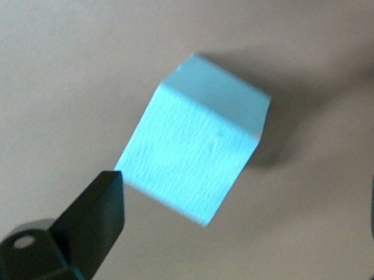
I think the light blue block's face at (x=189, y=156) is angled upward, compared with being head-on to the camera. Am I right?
No
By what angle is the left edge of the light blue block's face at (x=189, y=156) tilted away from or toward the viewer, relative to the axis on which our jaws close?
Away by 4 degrees
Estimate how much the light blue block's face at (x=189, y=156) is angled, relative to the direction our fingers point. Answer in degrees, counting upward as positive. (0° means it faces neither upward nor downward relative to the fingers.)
-6
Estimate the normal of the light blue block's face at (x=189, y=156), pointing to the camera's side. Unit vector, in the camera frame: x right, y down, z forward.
[-0.26, 0.42, -0.87]
